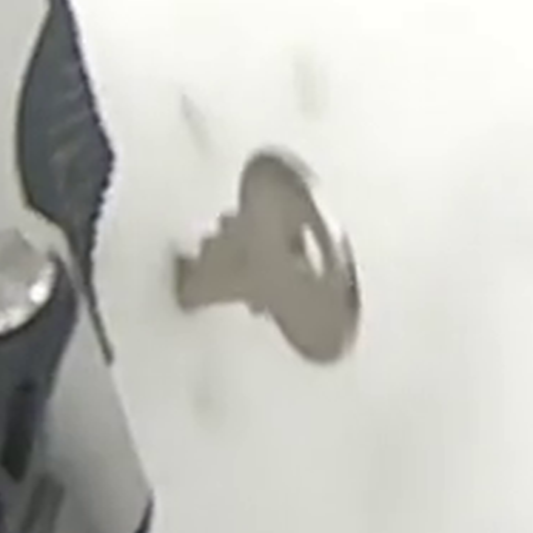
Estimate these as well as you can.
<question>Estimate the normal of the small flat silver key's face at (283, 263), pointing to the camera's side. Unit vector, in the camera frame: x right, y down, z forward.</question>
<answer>(0.29, -0.08, -0.96)</answer>
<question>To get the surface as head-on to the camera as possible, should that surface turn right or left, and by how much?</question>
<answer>Turn it 17 degrees left.</answer>
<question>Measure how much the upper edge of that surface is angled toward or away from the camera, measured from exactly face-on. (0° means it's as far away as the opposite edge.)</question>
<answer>5 degrees away.</answer>
